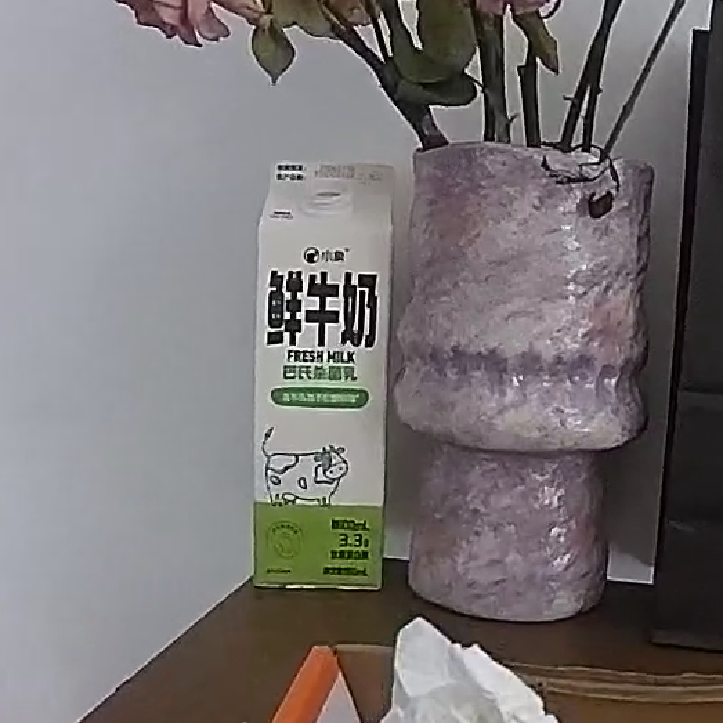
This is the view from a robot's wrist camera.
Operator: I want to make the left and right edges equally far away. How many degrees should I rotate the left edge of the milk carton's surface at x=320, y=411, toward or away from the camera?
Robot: Turn it toward the camera by 4°
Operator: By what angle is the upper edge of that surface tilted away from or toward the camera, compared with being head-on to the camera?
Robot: Toward by 8°
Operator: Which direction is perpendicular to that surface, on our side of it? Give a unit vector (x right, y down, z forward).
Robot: (-0.04, 0.09, -0.99)
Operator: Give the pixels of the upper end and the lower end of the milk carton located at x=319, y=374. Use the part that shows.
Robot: x=323, y=163 and x=319, y=586
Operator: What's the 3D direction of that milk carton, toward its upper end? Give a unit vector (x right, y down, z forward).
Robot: (0.01, -1.00, -0.09)
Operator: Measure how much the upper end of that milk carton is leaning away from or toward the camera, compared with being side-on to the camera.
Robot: Toward by 6°
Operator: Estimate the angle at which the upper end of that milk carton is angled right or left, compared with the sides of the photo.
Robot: 0°
